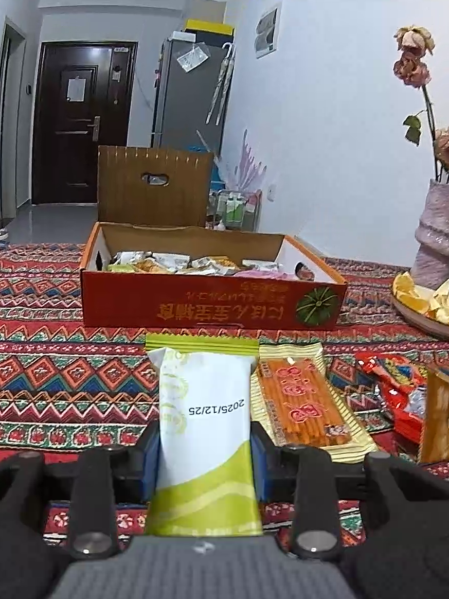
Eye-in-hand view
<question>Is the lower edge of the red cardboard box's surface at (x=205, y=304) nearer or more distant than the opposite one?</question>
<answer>More distant</answer>
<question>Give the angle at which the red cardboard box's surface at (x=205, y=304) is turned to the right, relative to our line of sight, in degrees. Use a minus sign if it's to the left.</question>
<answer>11</answer>
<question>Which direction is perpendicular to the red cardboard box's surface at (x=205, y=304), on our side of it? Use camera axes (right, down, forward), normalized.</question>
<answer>(0.21, 0.47, -0.86)</answer>
